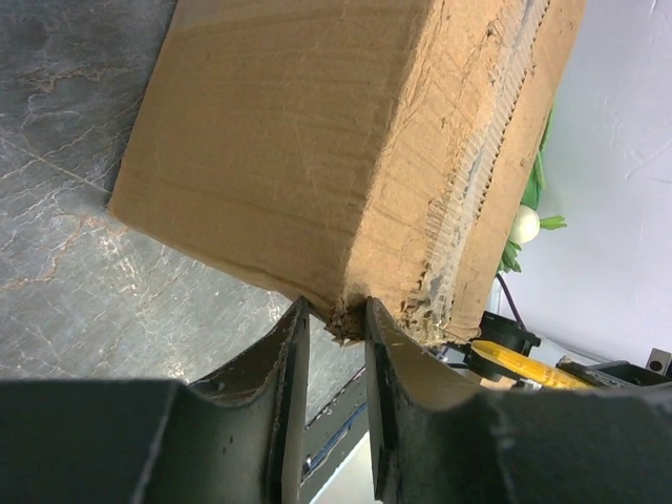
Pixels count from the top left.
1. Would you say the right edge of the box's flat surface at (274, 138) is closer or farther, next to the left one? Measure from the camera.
Closer
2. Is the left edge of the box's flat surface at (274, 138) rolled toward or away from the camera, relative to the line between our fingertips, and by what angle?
34 deg away from the camera
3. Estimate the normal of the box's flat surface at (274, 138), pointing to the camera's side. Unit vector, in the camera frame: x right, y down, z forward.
[-0.57, -0.12, -0.81]
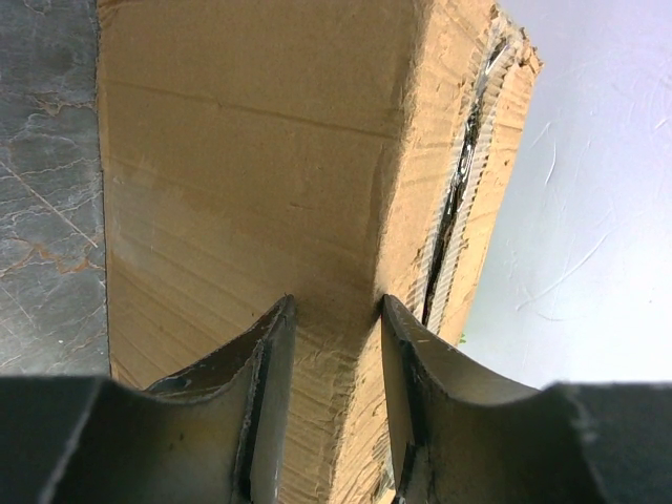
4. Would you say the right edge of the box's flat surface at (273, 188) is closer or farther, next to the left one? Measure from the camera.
Closer
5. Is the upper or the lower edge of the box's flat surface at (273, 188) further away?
The lower edge
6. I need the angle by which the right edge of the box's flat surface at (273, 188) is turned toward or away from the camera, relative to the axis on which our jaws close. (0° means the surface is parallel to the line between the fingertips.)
34 deg toward the camera
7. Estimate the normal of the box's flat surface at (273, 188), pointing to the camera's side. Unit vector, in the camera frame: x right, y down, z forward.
[-0.58, 0.22, -0.79]
